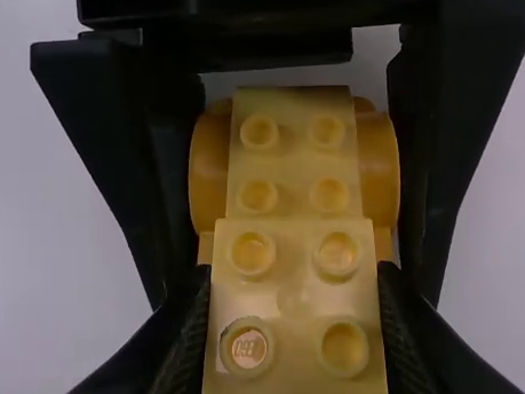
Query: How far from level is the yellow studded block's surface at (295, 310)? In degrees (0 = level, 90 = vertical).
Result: 2 degrees.
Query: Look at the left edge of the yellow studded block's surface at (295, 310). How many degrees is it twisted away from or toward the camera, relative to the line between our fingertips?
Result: 1 degree toward.
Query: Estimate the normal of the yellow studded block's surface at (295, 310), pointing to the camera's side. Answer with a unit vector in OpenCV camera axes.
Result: (-0.06, -0.31, -0.95)
